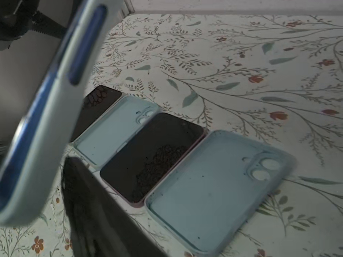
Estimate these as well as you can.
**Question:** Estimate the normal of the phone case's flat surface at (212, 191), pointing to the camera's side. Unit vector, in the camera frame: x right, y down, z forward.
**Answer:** [-0.23, -0.70, -0.67]

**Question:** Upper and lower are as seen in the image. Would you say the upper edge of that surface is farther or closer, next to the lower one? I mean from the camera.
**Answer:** farther

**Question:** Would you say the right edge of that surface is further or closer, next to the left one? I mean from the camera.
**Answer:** closer

